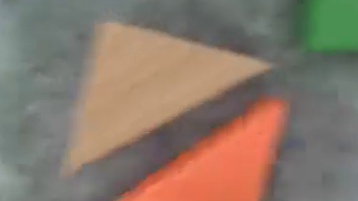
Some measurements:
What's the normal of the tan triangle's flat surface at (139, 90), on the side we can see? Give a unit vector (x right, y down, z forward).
(-0.03, 0.26, -0.97)
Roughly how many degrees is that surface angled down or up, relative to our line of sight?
14° down
